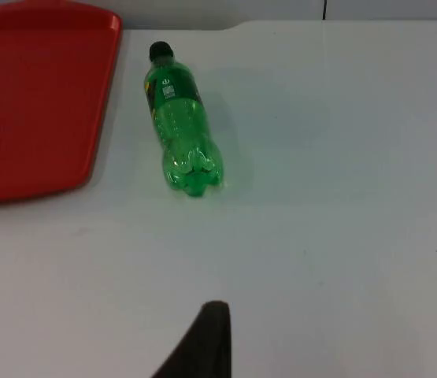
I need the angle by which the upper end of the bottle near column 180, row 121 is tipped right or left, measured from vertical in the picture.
Left by 17 degrees
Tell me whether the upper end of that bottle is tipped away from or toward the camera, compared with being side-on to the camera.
Away
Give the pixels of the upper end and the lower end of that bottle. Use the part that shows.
column 155, row 42 and column 202, row 194
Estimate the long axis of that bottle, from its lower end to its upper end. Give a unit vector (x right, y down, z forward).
[-0.26, -0.80, 0.54]
